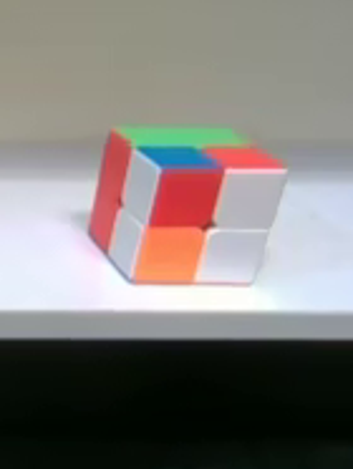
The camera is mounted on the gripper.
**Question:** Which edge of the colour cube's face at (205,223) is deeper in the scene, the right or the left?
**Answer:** right

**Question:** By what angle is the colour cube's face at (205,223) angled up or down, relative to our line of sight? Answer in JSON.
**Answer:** {"direction": "down", "degrees": 31}

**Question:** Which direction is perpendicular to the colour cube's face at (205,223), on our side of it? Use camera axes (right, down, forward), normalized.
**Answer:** [0.40, 0.48, -0.78]

